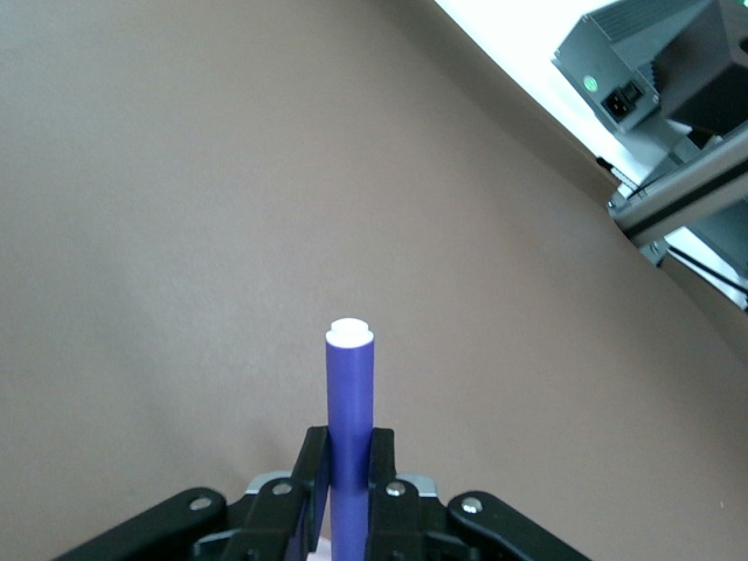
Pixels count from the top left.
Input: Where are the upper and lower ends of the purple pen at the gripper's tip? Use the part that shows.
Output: (x=349, y=318) and (x=350, y=560)
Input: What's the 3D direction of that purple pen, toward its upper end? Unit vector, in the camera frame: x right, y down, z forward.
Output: x=0.01, y=-0.97, z=-0.24
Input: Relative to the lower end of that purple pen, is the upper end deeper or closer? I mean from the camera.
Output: Closer.
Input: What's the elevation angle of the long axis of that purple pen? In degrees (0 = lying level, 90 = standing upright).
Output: 33 degrees.
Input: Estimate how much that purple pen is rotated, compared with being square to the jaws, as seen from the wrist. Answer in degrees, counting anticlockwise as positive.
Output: -2
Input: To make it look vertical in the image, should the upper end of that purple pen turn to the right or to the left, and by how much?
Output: 0 degrees.
